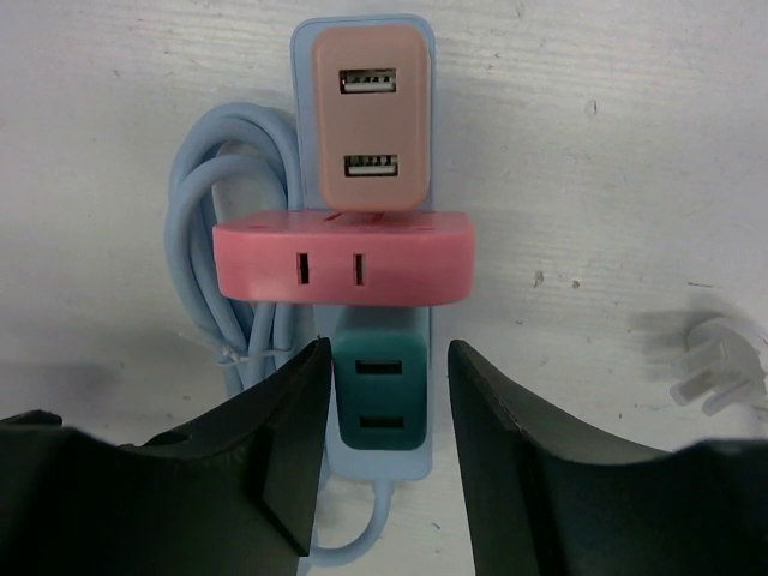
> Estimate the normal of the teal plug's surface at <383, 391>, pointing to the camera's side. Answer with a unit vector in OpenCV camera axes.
x=-0.09, y=0.34, z=-0.94
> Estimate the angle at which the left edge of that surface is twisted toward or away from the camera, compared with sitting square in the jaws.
Away from the camera by 4 deg
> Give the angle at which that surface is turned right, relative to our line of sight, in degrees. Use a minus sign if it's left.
-6
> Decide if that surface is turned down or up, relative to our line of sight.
Down
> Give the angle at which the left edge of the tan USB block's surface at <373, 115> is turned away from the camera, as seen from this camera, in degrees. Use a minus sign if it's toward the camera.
6
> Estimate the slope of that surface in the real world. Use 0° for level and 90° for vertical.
1 deg
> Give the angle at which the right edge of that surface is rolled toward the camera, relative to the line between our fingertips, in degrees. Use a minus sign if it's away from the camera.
3
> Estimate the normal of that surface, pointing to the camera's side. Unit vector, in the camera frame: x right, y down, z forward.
x=-0.08, y=0.36, z=-0.93
